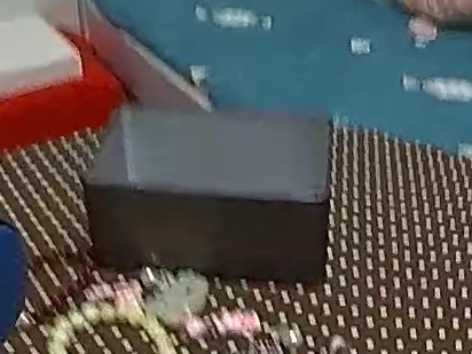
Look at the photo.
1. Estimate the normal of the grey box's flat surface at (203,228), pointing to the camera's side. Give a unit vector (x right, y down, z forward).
[-0.13, 0.56, -0.82]
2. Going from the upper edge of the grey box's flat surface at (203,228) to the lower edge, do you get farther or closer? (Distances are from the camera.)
farther
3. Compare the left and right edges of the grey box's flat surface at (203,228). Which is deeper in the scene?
left
